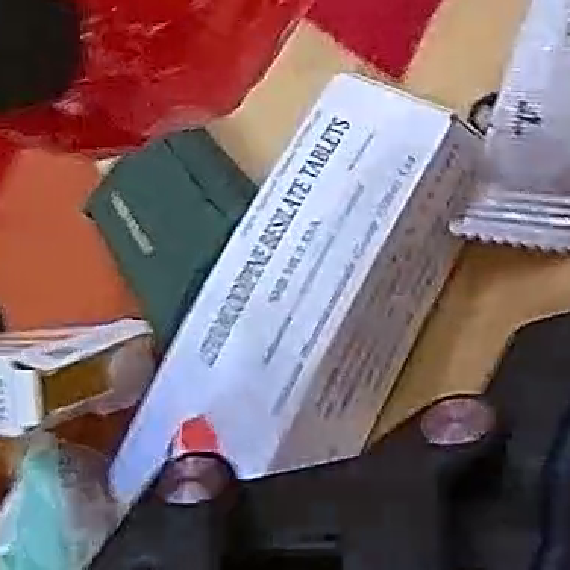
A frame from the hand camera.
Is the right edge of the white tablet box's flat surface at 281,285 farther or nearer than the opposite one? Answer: Nearer
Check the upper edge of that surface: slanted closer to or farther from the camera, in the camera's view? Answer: Farther
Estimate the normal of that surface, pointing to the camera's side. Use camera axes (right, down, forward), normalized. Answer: [-0.68, -0.37, -0.63]
